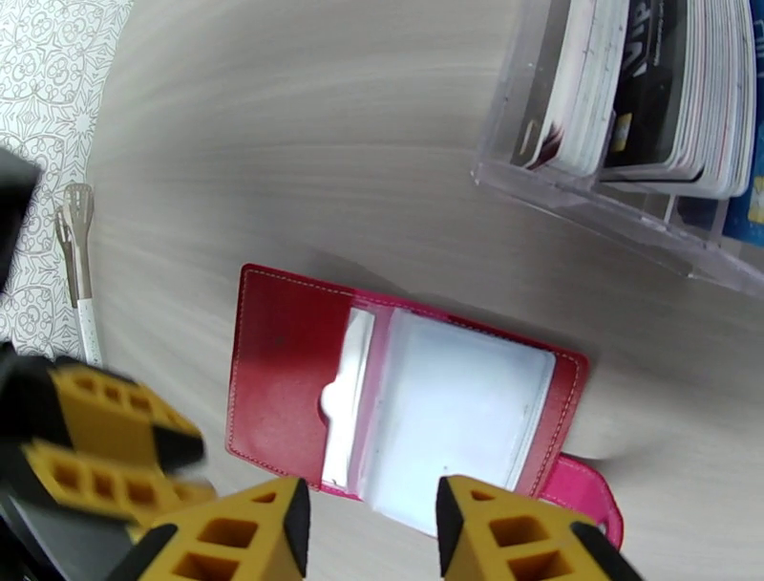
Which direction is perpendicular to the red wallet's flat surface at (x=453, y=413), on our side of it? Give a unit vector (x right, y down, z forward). (-0.51, 0.03, -0.86)
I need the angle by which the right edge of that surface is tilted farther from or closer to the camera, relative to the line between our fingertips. closer to the camera by 31°
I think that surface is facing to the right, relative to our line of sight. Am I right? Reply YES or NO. NO
